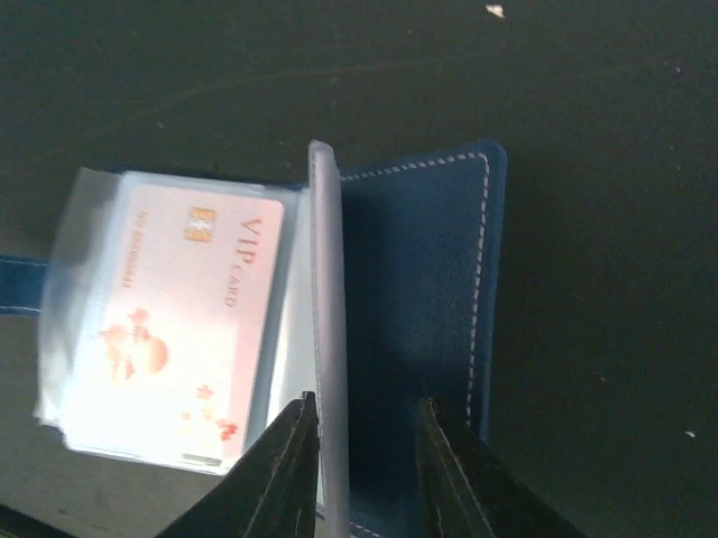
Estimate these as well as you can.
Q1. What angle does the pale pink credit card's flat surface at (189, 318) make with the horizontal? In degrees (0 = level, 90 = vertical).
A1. 4°

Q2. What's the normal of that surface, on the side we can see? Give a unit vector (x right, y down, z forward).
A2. (-0.05, -0.14, -0.99)

